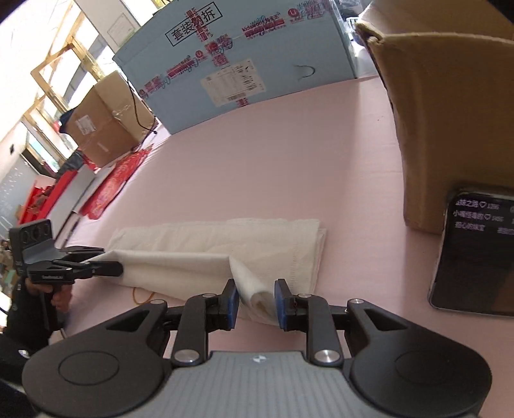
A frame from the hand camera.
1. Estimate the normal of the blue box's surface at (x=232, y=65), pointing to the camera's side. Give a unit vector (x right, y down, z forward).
x=-0.34, y=0.76, z=-0.56
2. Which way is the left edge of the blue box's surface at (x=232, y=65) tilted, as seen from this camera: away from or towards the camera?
away
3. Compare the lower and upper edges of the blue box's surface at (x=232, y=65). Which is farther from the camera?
lower
